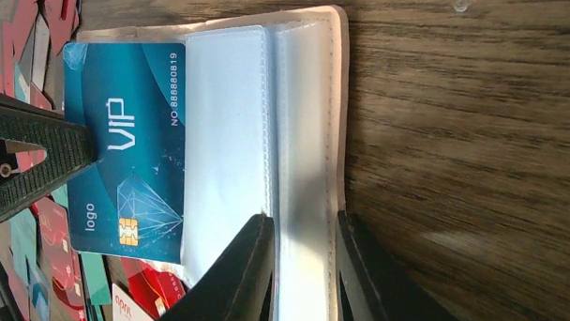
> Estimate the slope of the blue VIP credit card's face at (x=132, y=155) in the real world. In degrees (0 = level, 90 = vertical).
29 degrees
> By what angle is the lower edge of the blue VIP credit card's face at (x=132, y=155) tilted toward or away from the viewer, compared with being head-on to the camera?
15 degrees away from the viewer
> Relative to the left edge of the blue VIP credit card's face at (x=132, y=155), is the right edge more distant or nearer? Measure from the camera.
nearer
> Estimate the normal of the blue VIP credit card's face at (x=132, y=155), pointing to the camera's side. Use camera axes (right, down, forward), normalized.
x=-0.24, y=0.23, z=-0.94
